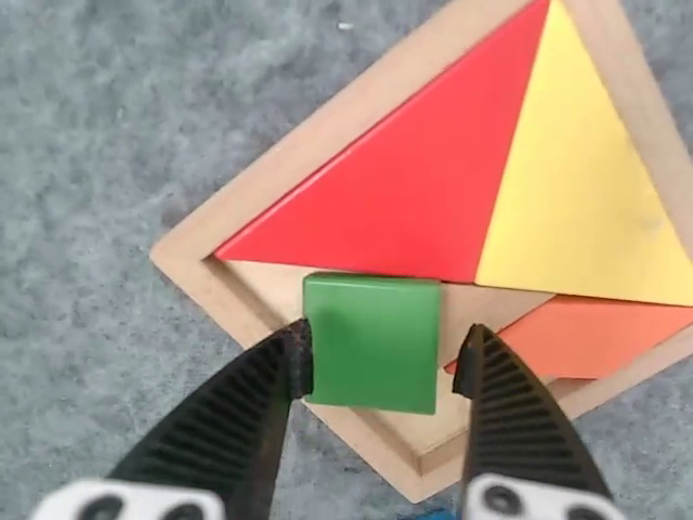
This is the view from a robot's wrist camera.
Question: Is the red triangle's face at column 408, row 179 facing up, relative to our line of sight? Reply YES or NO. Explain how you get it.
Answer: Normal (right, down, forward): [0.03, 0.42, -0.91]
Result: NO

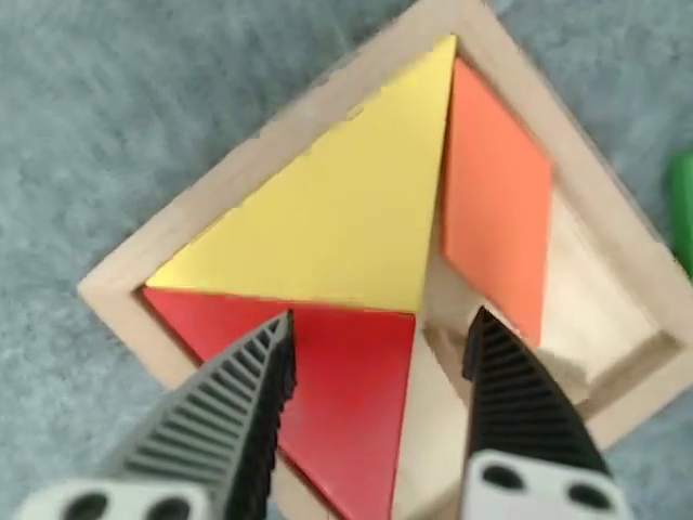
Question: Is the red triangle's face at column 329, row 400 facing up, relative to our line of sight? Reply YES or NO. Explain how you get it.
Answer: Normal (right, down, forward): [0.03, 0.15, -0.99]
Result: NO

